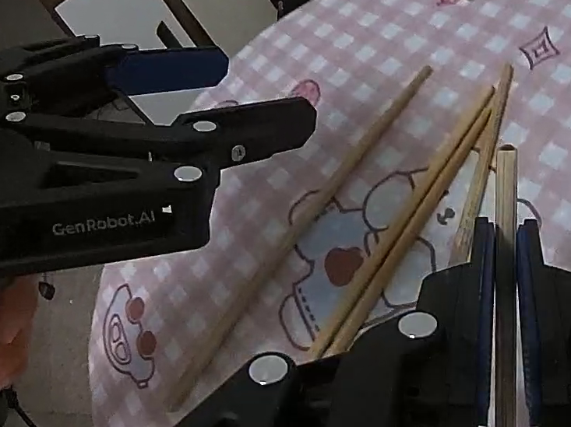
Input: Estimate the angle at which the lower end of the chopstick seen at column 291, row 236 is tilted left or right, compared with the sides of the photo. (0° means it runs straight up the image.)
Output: left by 38°
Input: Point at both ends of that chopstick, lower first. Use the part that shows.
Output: column 165, row 407 and column 431, row 67
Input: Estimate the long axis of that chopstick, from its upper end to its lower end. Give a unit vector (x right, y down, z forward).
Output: [-0.64, 0.77, -0.01]
